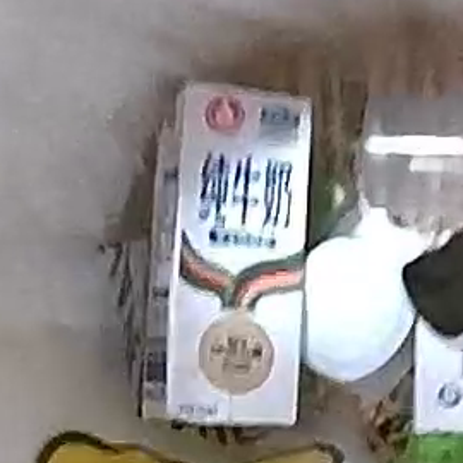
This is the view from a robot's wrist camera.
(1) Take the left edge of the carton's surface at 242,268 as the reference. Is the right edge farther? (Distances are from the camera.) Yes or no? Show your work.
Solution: Normal (right, down, forward): (0.20, -0.18, -0.96)
Result: Yes.
